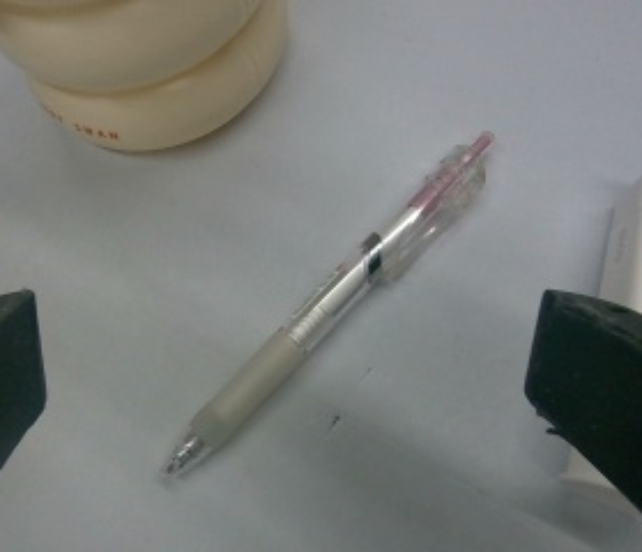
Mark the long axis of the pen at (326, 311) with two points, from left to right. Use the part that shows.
(164, 470) and (499, 141)
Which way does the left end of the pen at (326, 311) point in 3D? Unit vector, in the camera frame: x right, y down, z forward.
x=-0.69, y=0.68, z=-0.25
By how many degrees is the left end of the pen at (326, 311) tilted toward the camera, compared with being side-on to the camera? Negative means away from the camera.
14
